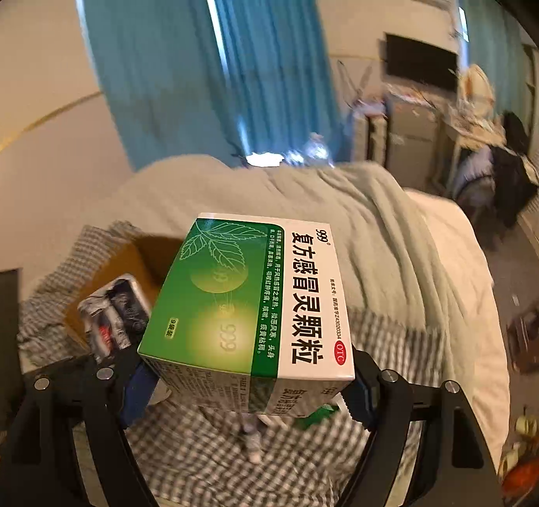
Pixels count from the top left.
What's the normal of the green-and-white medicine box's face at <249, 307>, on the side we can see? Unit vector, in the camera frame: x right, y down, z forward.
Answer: [0.06, -0.69, -0.72]
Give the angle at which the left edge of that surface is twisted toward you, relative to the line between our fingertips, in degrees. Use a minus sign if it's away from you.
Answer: 0
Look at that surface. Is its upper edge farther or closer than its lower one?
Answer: farther
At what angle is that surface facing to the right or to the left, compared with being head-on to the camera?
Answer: 0°
